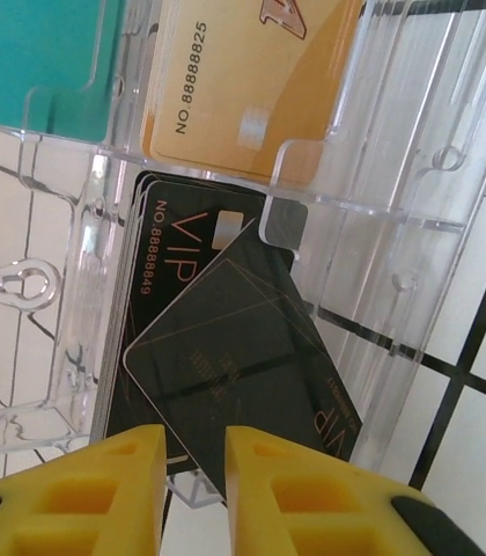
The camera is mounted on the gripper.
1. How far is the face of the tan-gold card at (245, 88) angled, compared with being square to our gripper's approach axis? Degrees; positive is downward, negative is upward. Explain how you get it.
Normal (right, down, forward): (0.54, 0.32, -0.78)
Fingers: (-0.10, -0.44, 0.89)
Result: -5
